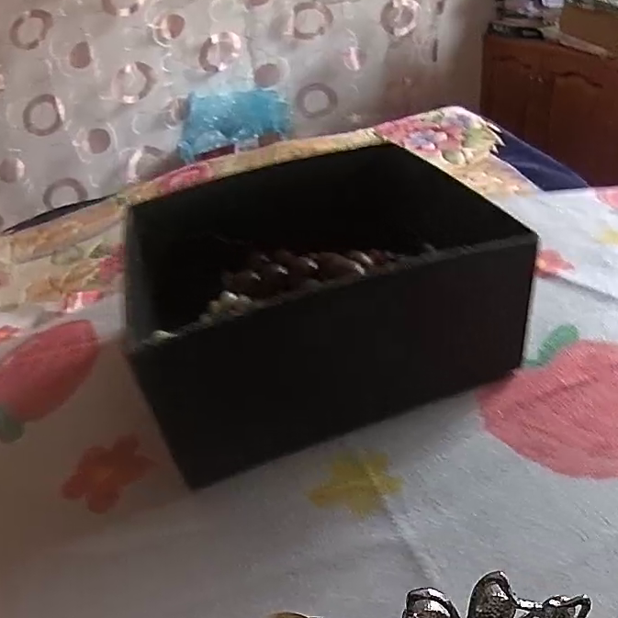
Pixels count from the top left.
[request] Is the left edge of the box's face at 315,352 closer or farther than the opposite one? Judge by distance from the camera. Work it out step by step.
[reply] Normal (right, down, forward): [0.29, 0.48, -0.83]
Result: closer
